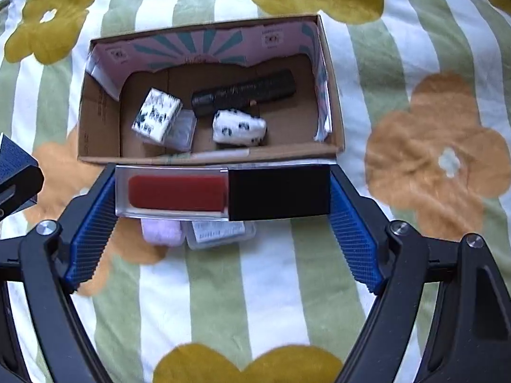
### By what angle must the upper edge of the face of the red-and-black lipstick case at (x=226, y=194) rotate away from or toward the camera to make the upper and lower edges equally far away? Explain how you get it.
Normal (right, down, forward): (0.12, 0.02, -0.99)
Result: Turn it away from the camera by 2 deg.

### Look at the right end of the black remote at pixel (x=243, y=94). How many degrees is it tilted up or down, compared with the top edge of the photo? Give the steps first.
Ends: right (x=295, y=83); left (x=190, y=106)
Result: Up by 12 deg.

